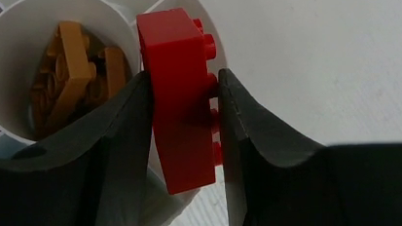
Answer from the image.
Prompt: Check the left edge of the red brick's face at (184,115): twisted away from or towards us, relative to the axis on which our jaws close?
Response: Towards us.

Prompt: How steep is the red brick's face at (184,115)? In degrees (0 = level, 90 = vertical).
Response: 45°.

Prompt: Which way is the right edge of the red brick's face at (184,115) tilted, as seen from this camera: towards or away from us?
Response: Away from us.

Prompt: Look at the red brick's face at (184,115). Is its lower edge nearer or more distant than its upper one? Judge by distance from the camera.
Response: More distant.

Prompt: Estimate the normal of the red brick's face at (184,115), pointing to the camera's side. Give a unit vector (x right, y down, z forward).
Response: (0.19, 0.57, -0.80)

